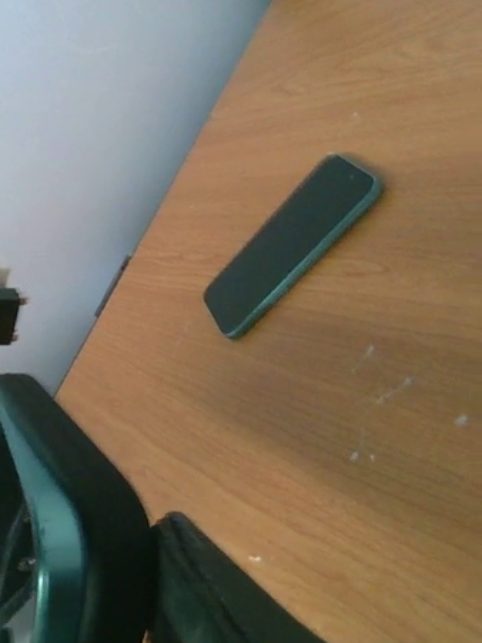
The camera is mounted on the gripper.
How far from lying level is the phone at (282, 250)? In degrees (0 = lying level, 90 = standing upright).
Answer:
1 degree.
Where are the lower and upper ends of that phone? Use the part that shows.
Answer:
(213, 324) and (361, 165)
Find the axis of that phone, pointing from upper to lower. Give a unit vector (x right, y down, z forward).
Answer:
x=-0.66, y=0.72, z=0.21
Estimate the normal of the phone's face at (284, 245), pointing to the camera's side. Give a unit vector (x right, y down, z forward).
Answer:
x=-0.66, y=-0.43, z=-0.61
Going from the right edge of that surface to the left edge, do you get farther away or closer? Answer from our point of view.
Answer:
Farther away.
